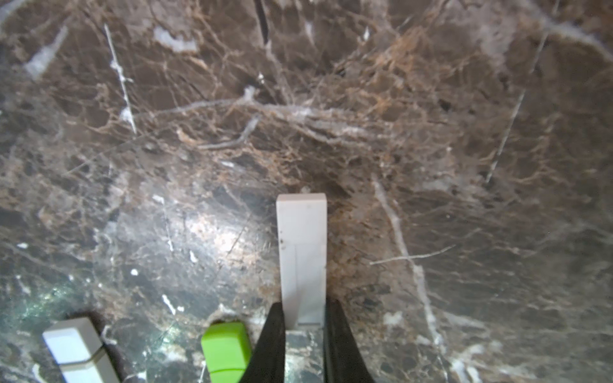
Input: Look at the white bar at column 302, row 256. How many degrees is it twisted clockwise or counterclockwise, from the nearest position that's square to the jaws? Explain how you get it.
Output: Ends: upper column 301, row 193; lower column 303, row 329
Axis, lower to upper (right, down, forward): [-0.01, -0.97, -0.25]
Fingers: [0.00, -0.45, 0.89]
Result: 1° counterclockwise
